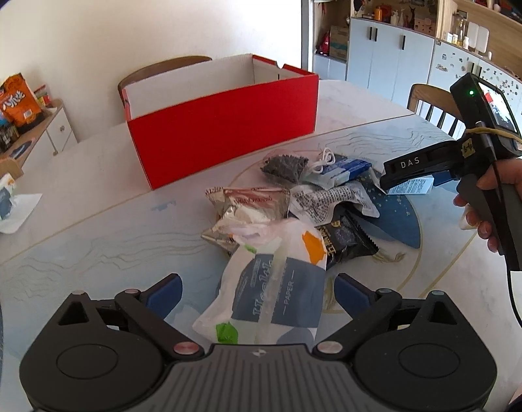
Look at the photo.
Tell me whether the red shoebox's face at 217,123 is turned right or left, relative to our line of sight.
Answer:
Right.
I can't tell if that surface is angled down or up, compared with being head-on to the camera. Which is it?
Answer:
Down.
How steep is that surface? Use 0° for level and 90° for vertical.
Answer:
88 degrees.
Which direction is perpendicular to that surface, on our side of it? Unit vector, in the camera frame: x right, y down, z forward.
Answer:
(0.50, 0.64, -0.59)
